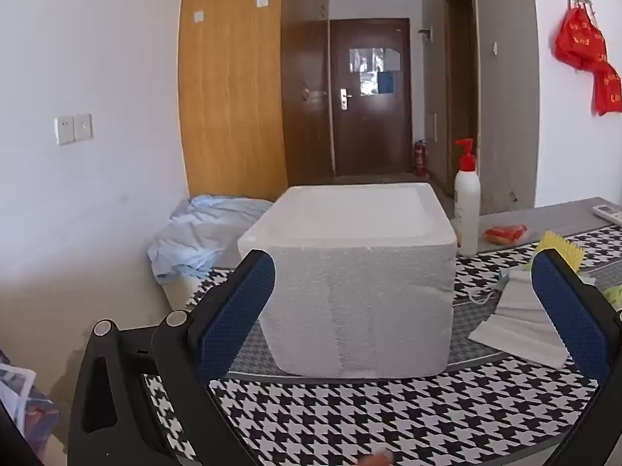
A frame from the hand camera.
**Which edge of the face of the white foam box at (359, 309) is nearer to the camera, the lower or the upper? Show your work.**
Normal (right, down, forward): x=-0.22, y=0.42, z=-0.88
Result: the upper edge

